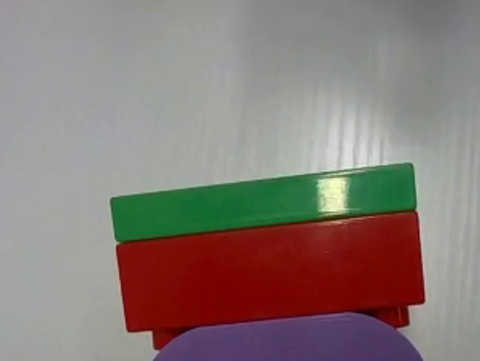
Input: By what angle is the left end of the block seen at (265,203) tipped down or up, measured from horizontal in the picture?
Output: 6 degrees down
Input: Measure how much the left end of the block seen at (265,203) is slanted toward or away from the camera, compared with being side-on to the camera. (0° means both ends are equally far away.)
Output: 7 degrees away
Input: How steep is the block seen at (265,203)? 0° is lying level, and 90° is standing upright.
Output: 2 degrees
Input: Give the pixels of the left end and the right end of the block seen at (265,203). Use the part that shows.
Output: (111,220) and (415,188)
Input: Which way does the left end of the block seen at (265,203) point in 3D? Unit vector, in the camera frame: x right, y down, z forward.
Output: [-0.98, 0.12, 0.14]
